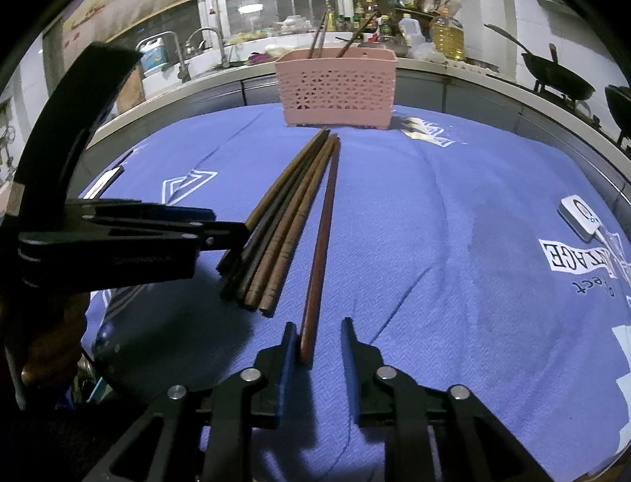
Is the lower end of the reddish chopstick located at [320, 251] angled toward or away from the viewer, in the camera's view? Toward.
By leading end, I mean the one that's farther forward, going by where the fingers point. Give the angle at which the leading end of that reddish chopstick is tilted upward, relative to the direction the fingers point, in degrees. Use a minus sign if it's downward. 39
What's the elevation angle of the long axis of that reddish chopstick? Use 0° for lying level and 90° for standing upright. 0°.
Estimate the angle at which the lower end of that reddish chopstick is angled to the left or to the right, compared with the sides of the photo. Left by 8°.
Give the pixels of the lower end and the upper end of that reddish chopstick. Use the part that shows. [303, 367] and [337, 136]
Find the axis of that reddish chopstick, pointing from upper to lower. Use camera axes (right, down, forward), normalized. [-0.13, 0.73, -0.67]
